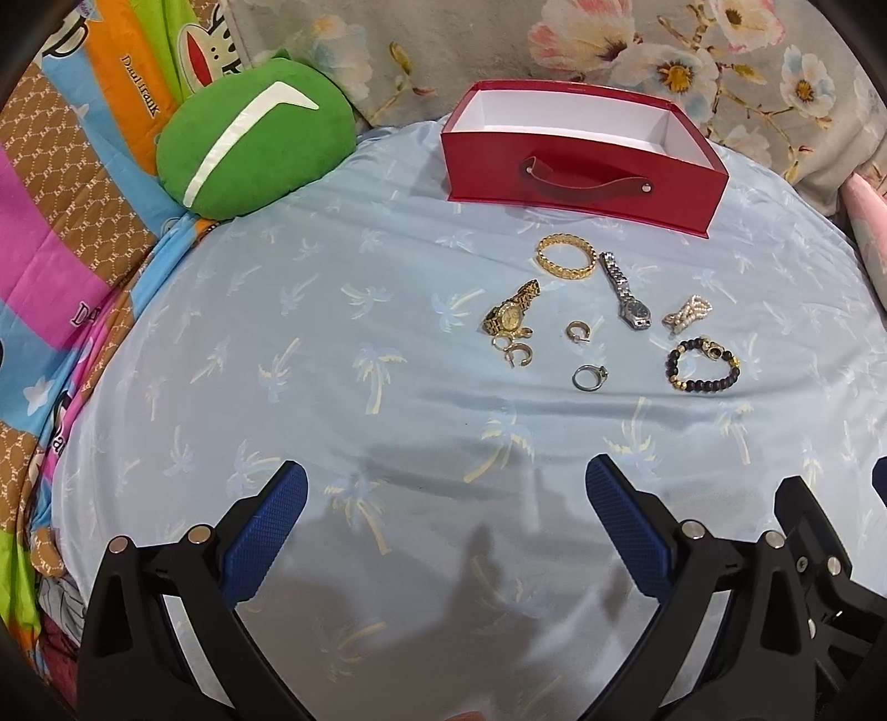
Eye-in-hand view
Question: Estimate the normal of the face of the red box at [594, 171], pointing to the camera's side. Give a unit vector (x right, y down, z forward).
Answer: [-0.25, 0.86, -0.45]

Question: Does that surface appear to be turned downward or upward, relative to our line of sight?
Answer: Down.

